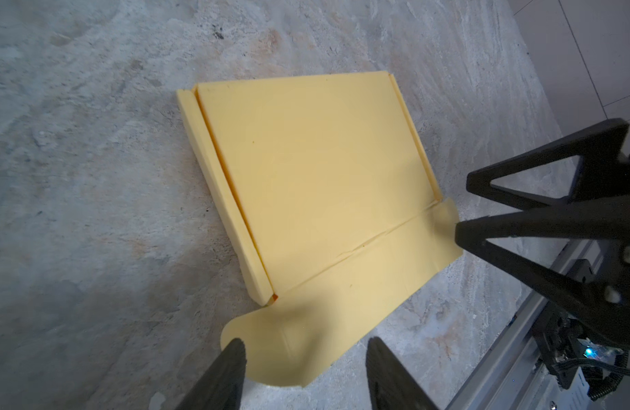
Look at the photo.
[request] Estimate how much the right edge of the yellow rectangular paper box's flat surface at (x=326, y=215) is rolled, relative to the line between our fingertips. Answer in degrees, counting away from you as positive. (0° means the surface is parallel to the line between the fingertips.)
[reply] 25
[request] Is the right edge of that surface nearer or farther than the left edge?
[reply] farther
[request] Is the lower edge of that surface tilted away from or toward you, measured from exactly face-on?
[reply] toward me
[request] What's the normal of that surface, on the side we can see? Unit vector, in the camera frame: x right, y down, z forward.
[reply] [0.46, -0.24, -0.86]
